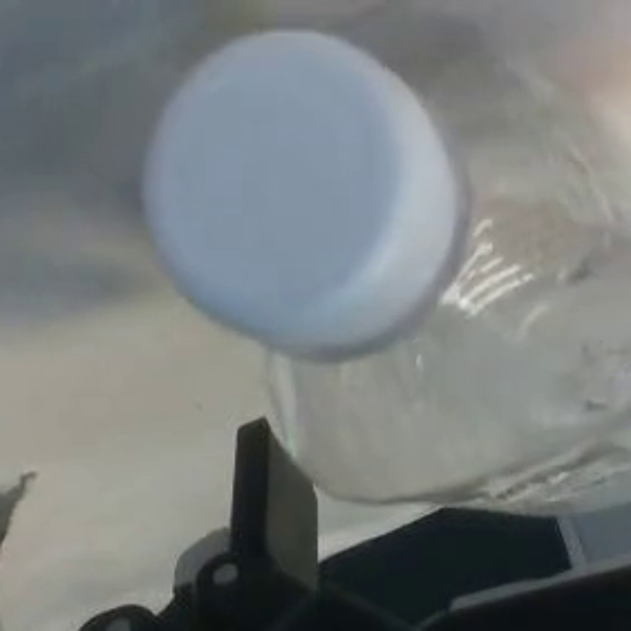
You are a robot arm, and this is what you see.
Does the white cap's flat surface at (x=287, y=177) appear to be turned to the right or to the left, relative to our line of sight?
left
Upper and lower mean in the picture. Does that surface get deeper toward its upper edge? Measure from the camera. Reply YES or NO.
YES
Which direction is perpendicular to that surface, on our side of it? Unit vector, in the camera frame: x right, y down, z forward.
x=-0.33, y=-0.12, z=-0.94
